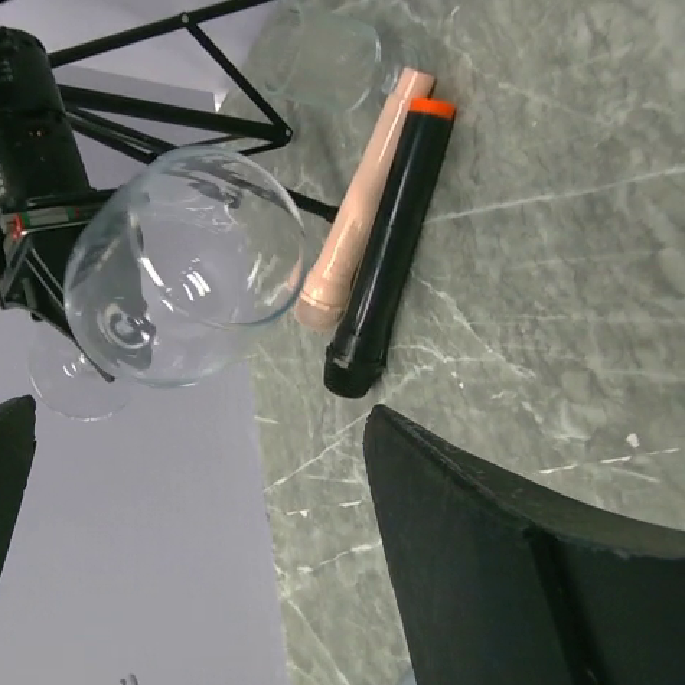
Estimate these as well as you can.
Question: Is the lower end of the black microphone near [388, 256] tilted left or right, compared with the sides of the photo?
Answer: Left

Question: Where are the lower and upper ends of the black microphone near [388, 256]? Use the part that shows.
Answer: [344, 396] and [436, 99]

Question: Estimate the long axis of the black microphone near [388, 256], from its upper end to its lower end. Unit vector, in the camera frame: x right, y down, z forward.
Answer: x=-0.27, y=0.93, z=0.26

